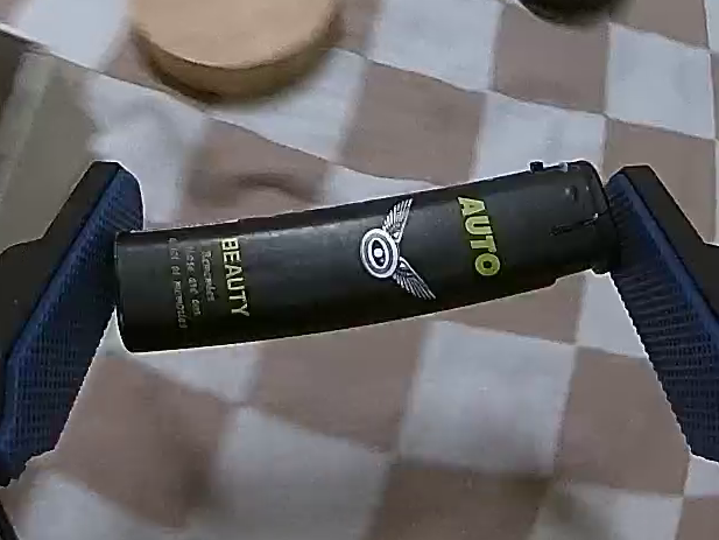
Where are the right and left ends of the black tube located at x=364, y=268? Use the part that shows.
x=610, y=211 and x=116, y=302
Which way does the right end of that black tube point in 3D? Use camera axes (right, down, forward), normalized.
x=0.98, y=-0.19, z=0.06
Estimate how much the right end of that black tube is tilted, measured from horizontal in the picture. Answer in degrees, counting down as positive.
-10
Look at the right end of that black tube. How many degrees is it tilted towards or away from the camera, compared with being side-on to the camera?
4 deg away
